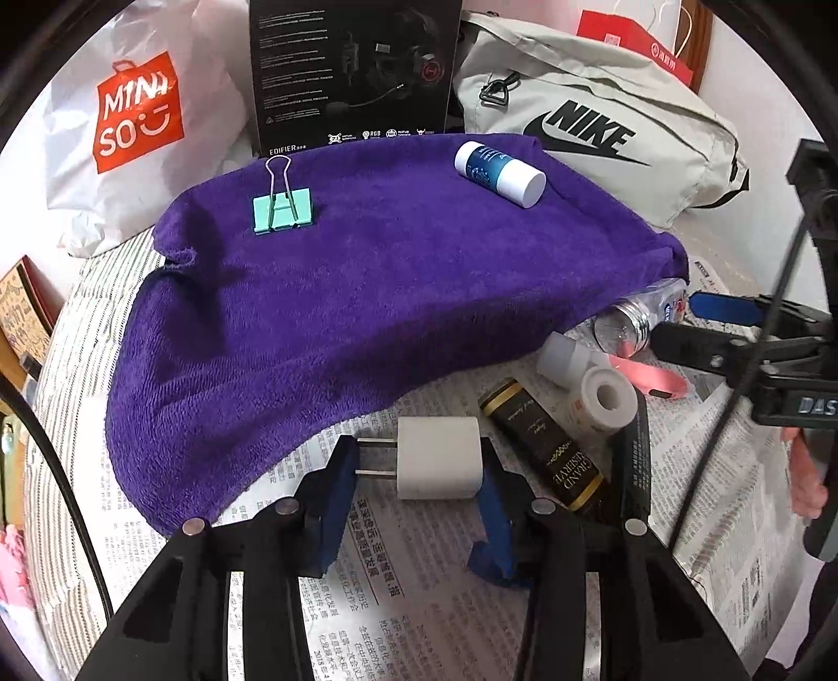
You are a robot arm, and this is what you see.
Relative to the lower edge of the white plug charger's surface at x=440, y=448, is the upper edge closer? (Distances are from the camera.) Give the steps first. Normal (right, down, forward): [0.00, -0.50, -0.86]
Result: no
